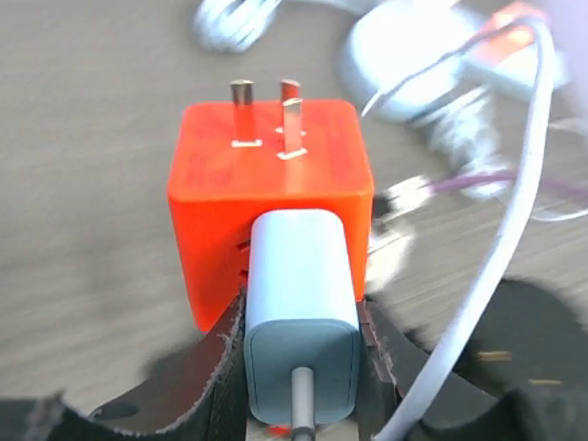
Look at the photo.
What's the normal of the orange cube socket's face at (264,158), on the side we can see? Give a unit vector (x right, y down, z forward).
(0.00, -0.75, -0.66)
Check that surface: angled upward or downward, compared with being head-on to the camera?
Up
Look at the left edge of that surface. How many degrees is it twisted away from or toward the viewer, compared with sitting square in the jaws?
Toward by 1 deg
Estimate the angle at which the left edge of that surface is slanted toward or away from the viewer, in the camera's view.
Away by 3 deg
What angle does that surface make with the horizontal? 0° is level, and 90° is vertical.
34 deg
